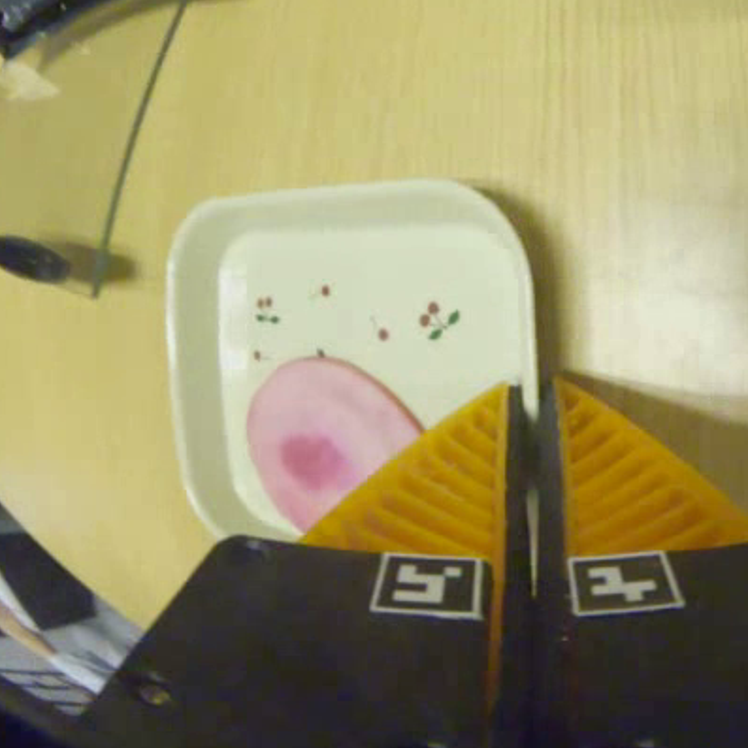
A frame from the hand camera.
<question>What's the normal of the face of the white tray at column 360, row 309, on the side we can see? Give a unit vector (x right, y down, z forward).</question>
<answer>(-0.56, 0.15, -0.81)</answer>
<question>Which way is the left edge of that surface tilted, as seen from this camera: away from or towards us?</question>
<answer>Away.</answer>
